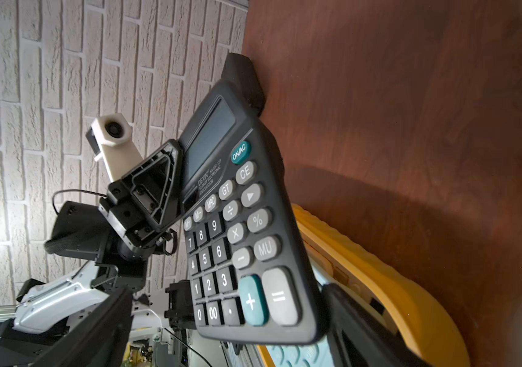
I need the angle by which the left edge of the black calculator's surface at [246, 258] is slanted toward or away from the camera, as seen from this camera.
46° away
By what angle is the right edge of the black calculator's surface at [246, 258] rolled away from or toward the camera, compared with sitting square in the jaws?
50° toward
